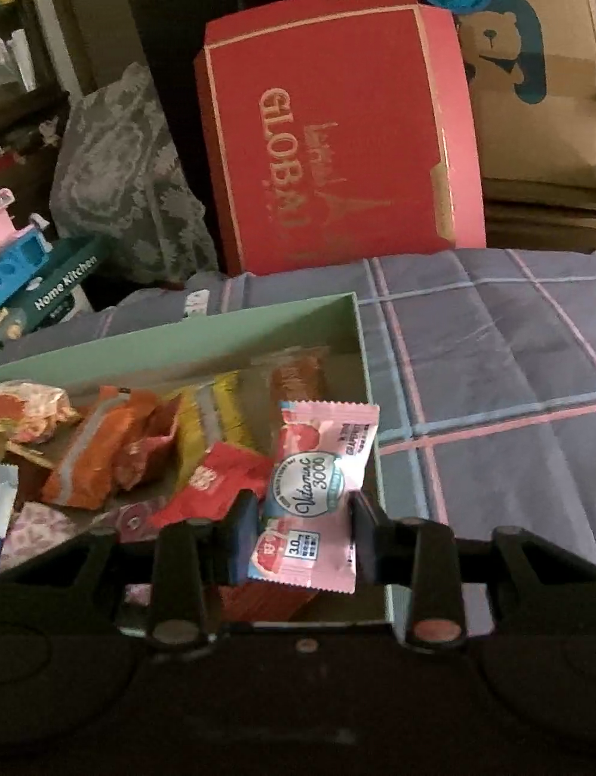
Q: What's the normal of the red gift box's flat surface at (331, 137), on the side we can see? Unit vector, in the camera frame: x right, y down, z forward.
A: (-0.26, 0.45, -0.86)
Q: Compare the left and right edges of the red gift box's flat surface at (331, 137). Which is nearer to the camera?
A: right
